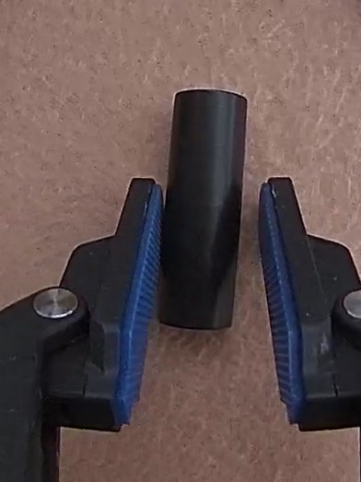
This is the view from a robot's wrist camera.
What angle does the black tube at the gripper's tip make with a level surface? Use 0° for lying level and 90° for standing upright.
2°.
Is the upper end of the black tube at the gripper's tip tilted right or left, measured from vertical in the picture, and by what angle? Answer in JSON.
{"direction": "right", "degrees": 5}
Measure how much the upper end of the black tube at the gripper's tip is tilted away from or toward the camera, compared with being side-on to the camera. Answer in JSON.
{"direction": "none", "degrees": 0}
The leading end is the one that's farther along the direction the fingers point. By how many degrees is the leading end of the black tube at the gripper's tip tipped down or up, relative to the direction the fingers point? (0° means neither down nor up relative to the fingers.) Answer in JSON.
{"direction": "up", "degrees": 59}
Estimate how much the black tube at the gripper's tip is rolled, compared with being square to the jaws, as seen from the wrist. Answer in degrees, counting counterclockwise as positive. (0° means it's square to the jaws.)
-5
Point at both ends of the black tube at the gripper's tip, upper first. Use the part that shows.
<212, 89> and <192, 329>
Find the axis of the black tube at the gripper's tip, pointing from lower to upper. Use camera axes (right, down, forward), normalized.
x=0.09, y=-0.99, z=-0.05
